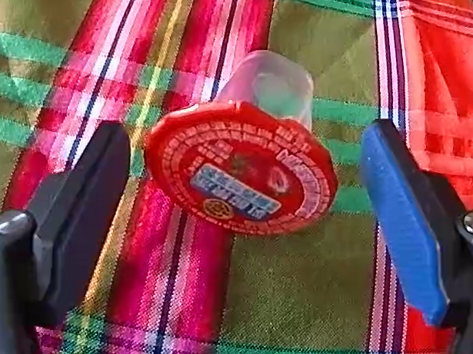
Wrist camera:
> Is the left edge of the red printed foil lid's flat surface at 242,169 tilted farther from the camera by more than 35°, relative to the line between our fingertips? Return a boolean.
false
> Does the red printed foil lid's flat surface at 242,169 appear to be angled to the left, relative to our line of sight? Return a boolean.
true
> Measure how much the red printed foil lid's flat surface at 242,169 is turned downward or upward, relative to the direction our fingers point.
downward by 13°
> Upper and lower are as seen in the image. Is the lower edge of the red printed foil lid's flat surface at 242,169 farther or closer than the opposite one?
farther
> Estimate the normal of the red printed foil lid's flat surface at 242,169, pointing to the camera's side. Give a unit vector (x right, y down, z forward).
(-0.25, 0.73, -0.64)
